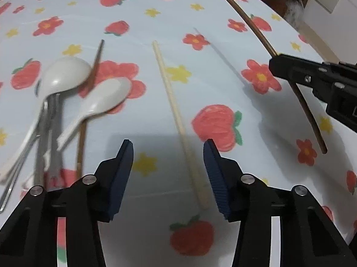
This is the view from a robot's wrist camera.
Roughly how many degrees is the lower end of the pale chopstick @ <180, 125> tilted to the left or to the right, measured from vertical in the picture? 18° right.
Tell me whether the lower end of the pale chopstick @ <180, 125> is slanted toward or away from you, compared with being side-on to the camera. Toward.
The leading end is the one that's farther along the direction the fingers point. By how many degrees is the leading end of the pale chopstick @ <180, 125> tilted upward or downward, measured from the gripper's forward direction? 42° up.
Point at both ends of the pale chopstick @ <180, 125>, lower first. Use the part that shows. <206, 209> and <153, 41>
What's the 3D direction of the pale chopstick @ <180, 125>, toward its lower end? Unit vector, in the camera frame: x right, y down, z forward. x=0.27, y=0.90, z=-0.34
